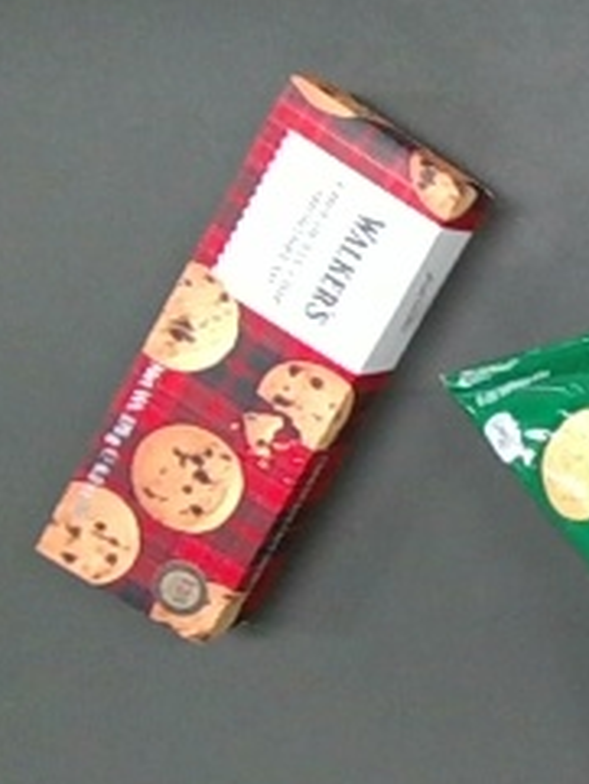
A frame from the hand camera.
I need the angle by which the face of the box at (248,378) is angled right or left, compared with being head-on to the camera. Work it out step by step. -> Normal (right, down, forward): (-0.38, 0.15, -0.91)
Result: 24° left
